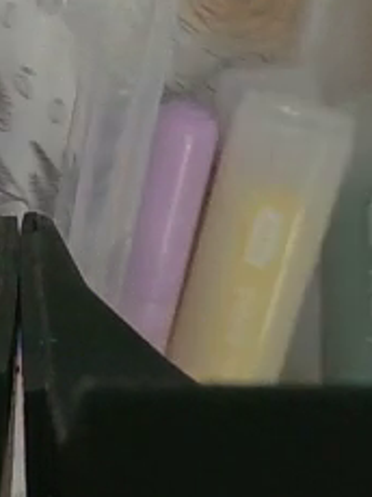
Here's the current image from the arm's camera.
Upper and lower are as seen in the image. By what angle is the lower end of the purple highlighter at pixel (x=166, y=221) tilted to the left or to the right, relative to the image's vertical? 13 degrees to the left
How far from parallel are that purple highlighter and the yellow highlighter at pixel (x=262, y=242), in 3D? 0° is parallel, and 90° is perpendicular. 5 degrees
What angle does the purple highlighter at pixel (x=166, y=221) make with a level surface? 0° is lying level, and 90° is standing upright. 6 degrees
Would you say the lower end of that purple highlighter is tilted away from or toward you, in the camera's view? away from me
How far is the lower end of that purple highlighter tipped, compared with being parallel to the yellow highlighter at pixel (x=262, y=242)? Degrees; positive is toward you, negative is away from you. 5
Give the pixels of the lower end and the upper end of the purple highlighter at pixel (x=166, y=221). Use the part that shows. (x=138, y=343) and (x=194, y=101)
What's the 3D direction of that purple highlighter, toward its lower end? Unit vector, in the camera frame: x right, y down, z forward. [-0.23, 0.96, 0.18]
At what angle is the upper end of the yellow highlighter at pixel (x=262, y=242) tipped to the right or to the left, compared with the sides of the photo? 15 degrees to the right
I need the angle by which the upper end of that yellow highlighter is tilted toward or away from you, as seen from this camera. 14 degrees toward me
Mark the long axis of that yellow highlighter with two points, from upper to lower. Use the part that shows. (x=301, y=99) and (x=222, y=387)
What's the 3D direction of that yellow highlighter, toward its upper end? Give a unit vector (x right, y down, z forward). [0.25, -0.93, -0.26]
